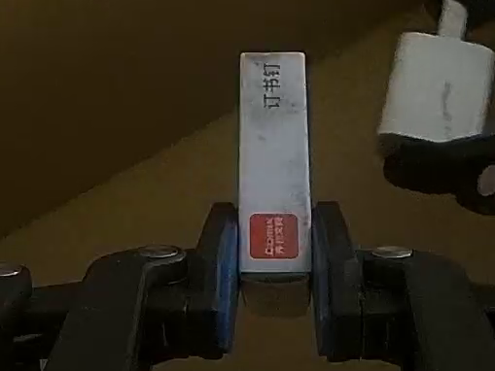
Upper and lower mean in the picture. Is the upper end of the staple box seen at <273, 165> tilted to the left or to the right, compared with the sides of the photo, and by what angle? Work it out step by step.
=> Ends: upper <276, 52>; lower <271, 277>
Result: 1 degree right
